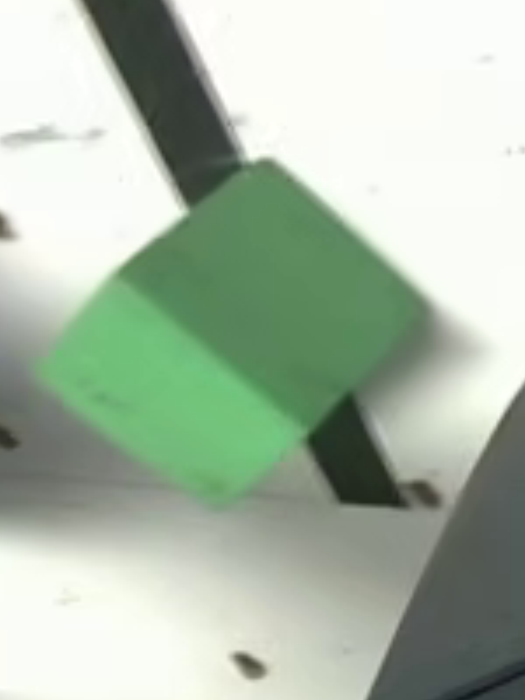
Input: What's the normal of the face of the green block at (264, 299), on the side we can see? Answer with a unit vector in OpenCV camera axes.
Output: x=0.41, y=-0.43, z=-0.81
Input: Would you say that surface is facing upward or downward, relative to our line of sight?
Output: Upward.
